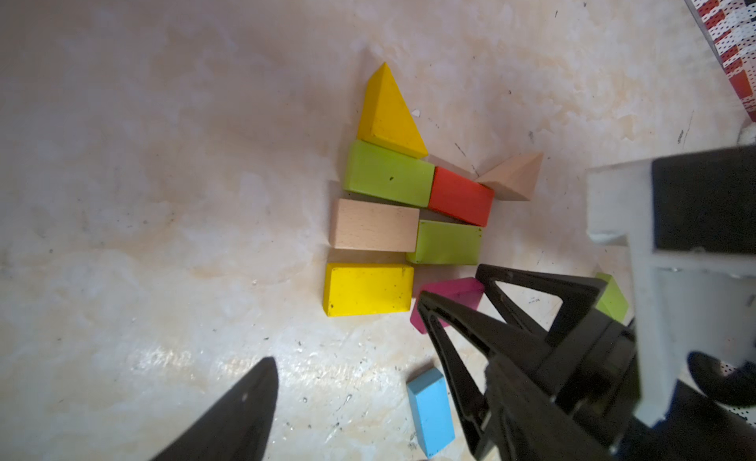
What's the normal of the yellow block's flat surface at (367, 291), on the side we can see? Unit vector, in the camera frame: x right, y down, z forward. [0.41, 0.10, -0.91]
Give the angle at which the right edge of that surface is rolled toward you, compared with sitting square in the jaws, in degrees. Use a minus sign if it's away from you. -25
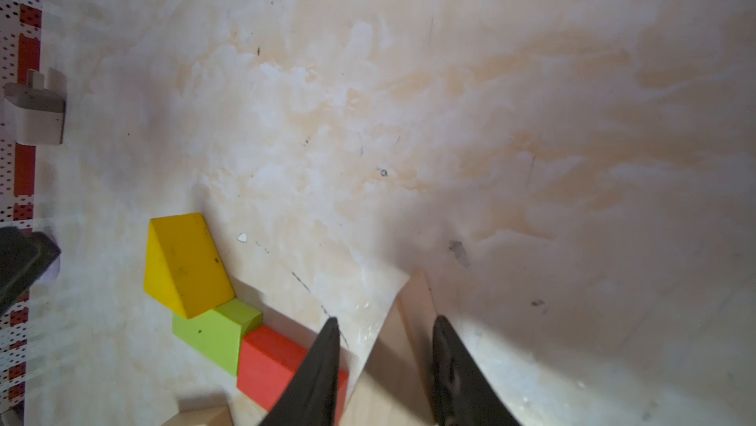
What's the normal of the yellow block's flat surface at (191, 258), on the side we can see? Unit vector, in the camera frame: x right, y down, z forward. [0.74, -0.50, -0.45]
